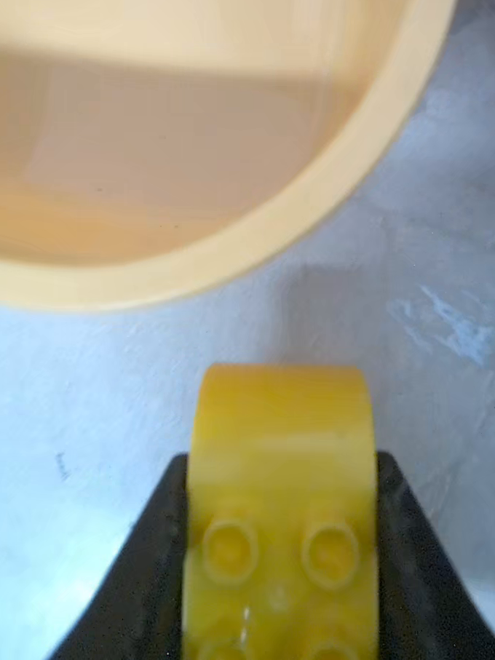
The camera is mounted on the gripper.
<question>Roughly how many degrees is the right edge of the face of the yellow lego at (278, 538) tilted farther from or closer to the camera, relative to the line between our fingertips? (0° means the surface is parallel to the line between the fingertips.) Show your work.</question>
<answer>Normal (right, down, forward): x=-0.12, y=-0.02, z=-0.99
Line between the fingertips: x=1.00, y=0.00, z=-0.05
Result: 4 deg closer</answer>
